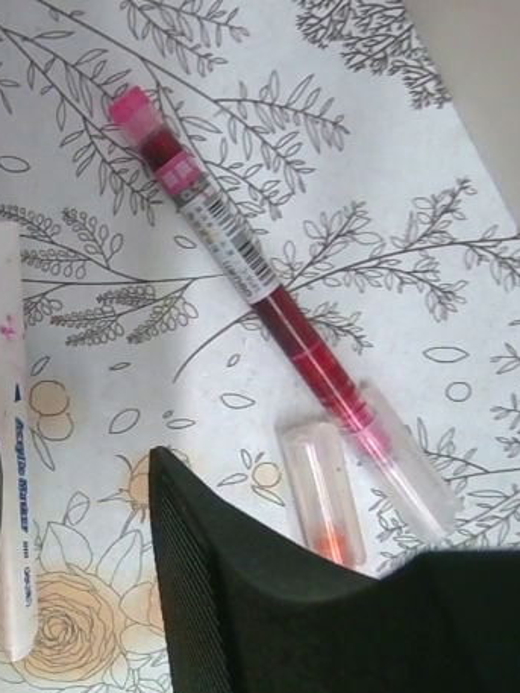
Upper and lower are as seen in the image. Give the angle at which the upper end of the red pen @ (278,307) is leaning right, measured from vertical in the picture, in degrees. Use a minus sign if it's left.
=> -37
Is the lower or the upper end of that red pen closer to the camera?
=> the upper end
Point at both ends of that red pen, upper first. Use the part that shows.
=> (118,98) and (448,533)
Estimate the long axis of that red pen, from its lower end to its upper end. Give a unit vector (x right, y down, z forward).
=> x=-0.57, y=-0.76, z=-0.32
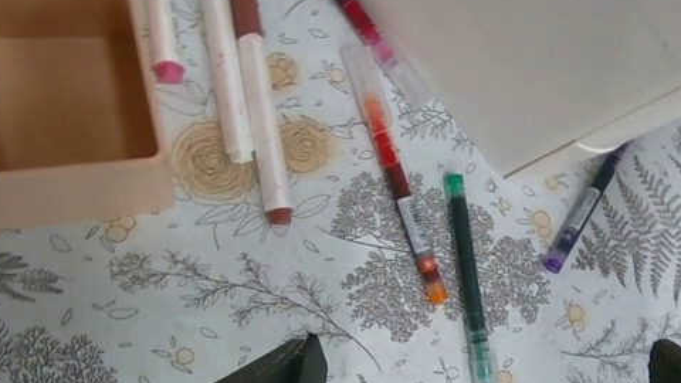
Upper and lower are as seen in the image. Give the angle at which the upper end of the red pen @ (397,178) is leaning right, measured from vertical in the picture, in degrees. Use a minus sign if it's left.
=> -19
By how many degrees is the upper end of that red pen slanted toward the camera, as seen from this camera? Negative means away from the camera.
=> -7
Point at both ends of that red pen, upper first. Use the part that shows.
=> (351,44) and (440,303)
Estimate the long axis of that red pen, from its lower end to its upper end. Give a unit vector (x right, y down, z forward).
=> x=-0.31, y=-0.94, z=0.13
